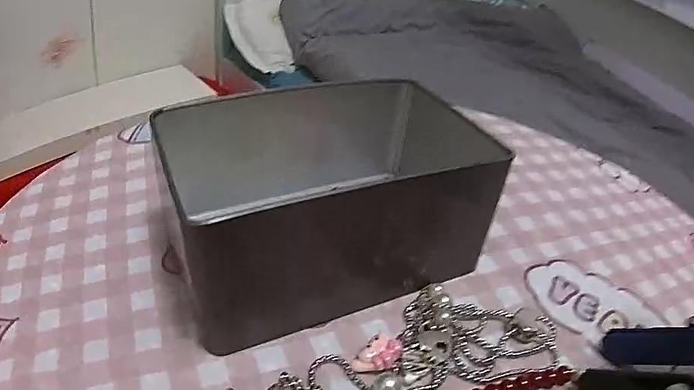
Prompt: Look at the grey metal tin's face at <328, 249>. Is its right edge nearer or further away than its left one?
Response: Further away

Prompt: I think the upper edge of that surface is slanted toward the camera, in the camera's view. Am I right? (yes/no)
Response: Yes

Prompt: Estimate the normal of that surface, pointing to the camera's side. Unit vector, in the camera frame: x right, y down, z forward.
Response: x=0.45, y=0.54, z=-0.71

